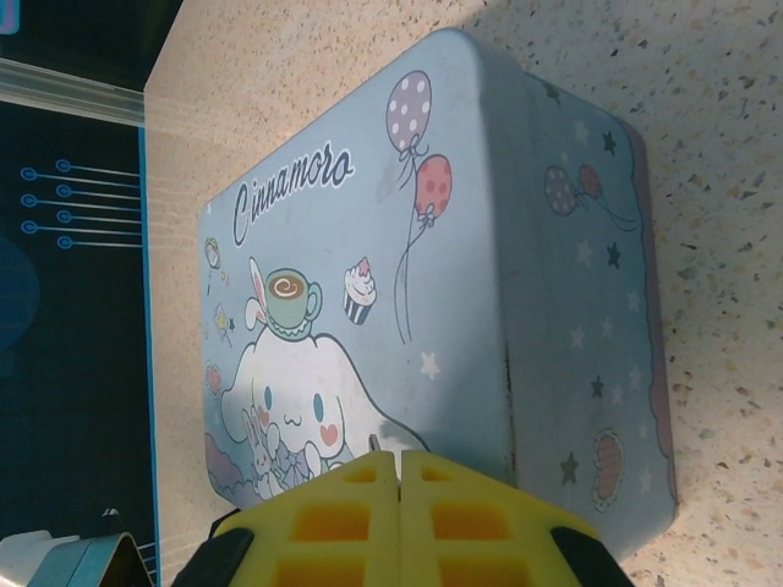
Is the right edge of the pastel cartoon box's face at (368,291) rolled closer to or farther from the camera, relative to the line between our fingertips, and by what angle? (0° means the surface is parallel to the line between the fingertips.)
50° closer

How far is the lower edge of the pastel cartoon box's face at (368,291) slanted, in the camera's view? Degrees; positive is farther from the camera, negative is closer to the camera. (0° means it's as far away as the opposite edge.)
0

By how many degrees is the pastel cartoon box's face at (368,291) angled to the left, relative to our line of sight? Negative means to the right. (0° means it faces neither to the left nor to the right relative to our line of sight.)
54

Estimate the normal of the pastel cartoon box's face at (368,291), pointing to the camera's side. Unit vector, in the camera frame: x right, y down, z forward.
x=-0.78, y=0.00, z=-0.63

